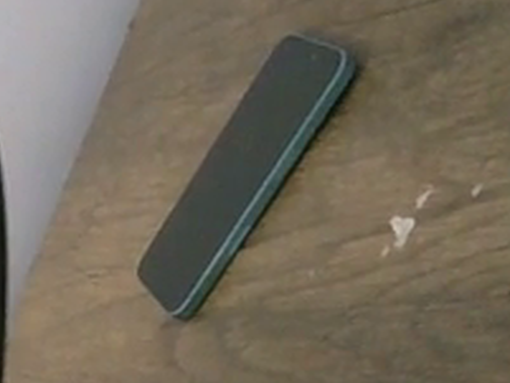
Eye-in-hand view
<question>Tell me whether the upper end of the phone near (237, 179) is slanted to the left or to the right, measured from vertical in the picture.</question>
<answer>Right.</answer>
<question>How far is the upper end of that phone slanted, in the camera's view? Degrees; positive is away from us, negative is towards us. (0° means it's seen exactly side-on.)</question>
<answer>-3</answer>
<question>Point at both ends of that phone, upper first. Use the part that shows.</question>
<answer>(329, 41) and (153, 303)</answer>
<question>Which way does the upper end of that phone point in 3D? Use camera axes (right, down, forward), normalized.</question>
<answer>x=0.54, y=-0.84, z=-0.06</answer>
